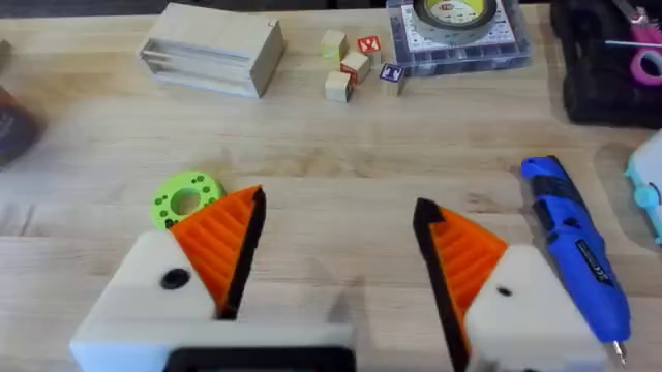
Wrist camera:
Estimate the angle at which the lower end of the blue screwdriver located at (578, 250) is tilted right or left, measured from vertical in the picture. 23° right
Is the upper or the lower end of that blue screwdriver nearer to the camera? the lower end
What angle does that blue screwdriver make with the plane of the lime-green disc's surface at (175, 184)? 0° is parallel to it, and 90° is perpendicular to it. 2°
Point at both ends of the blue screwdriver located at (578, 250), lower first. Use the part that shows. (627, 364) and (537, 154)
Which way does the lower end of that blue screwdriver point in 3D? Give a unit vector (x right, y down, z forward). [0.09, 0.88, -0.47]
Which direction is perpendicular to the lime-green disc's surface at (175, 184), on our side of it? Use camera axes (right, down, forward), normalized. [-0.08, -0.43, -0.90]
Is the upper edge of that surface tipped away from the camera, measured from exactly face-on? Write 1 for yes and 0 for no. 1
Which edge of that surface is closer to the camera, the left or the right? the right edge
